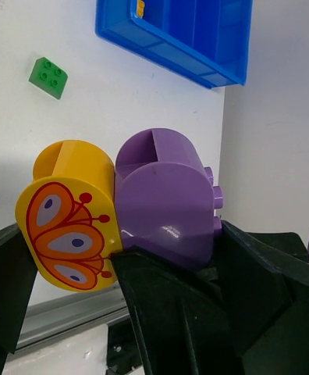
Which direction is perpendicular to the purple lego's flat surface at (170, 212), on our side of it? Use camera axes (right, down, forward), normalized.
[0.05, 0.53, -0.85]
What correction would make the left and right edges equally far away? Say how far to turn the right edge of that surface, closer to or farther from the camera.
turn it 7° closer to the camera
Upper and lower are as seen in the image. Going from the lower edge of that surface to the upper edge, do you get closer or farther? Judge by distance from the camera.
closer
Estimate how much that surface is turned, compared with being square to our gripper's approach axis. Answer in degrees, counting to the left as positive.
-1
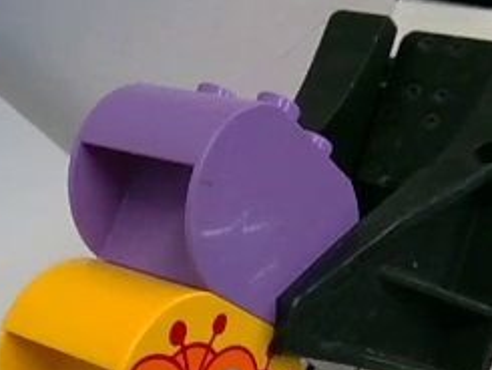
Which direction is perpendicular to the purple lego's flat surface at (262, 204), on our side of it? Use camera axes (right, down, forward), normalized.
[0.77, 0.17, -0.62]
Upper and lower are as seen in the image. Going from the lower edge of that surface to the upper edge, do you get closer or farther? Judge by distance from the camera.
closer
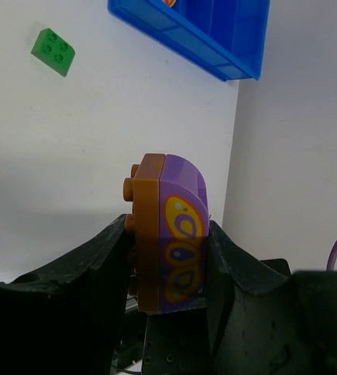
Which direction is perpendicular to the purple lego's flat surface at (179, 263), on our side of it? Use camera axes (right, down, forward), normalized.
[0.02, 0.40, -0.92]
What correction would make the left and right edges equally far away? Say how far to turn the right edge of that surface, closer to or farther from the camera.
turn it 4° closer to the camera
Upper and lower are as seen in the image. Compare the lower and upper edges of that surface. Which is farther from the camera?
lower
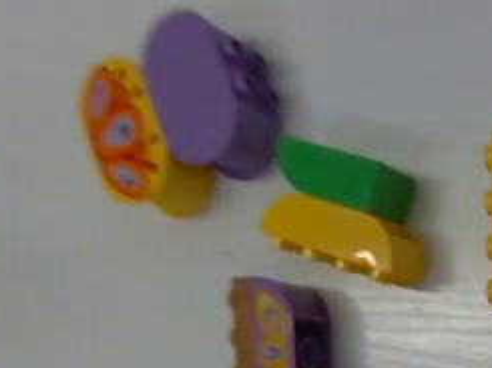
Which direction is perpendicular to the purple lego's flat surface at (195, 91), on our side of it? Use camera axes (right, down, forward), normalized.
[-0.57, -0.20, -0.80]
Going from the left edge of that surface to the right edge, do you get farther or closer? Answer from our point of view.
closer
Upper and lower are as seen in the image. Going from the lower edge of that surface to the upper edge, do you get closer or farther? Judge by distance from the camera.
farther
